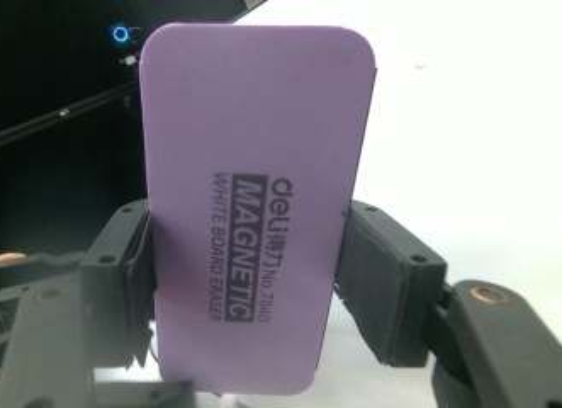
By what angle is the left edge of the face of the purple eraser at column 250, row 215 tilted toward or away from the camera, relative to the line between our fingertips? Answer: Away by 2°
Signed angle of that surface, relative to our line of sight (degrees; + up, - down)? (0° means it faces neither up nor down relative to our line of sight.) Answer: -19
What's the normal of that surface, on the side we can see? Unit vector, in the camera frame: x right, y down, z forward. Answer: [0.14, 0.29, -0.95]
